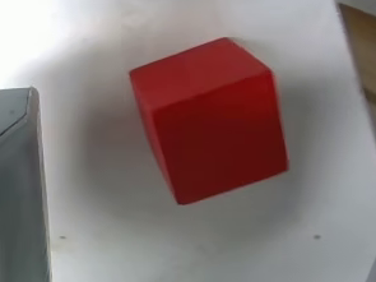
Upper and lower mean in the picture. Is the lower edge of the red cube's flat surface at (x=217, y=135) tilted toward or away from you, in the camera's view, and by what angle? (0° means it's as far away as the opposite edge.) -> 29° away.
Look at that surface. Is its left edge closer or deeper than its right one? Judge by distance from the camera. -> Closer.
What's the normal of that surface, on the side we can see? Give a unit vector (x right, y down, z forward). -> [0.26, 0.47, -0.84]
